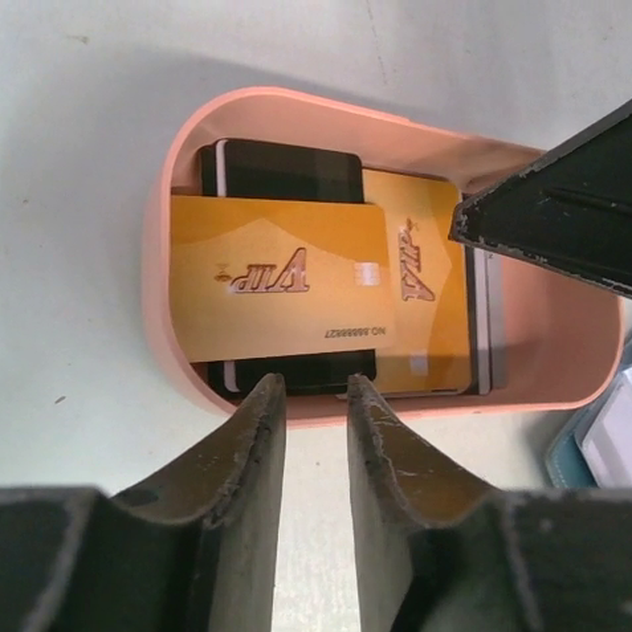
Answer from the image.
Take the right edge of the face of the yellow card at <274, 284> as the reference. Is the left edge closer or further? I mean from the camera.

closer

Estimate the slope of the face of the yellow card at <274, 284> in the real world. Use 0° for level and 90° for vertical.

2 degrees

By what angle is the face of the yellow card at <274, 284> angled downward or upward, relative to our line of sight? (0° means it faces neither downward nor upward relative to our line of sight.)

9 degrees upward

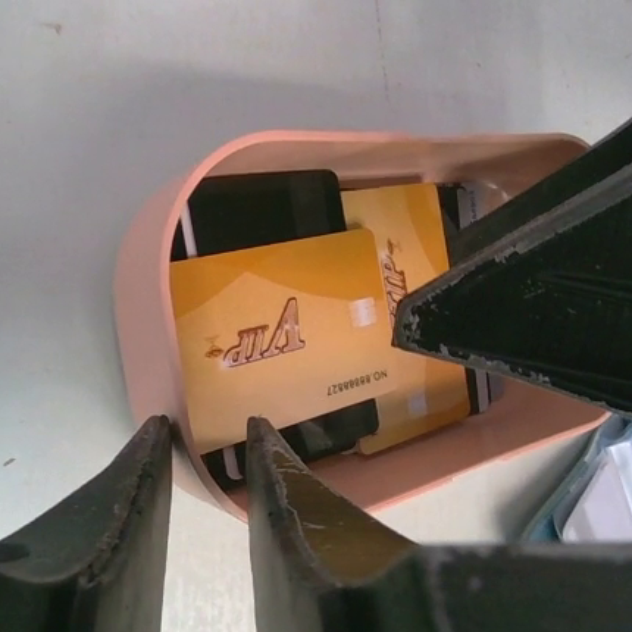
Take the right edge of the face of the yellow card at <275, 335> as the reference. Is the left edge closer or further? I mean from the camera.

closer

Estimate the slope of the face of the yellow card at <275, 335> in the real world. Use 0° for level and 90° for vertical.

2 degrees

